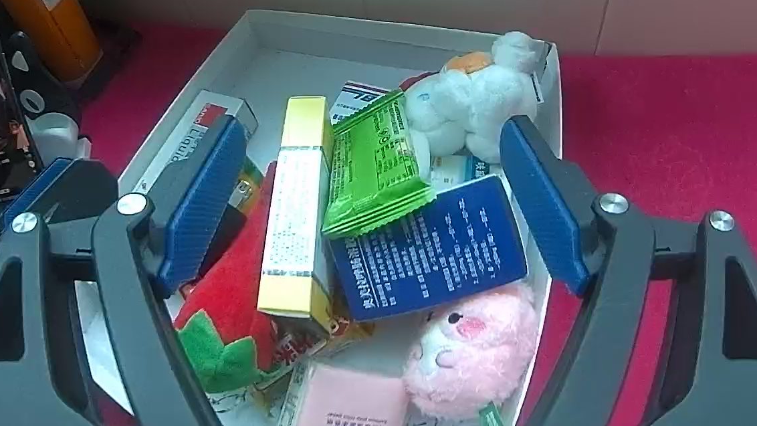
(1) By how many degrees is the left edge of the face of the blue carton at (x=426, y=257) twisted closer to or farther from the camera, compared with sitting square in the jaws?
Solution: 12 degrees farther from the camera
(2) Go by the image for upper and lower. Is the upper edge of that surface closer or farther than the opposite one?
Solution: closer
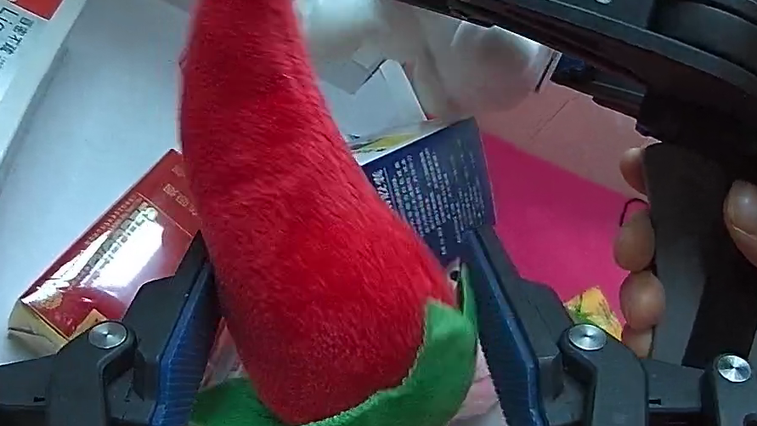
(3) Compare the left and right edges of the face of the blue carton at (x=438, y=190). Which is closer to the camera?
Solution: the left edge
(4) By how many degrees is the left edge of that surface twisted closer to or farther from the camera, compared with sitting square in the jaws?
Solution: 42 degrees closer to the camera
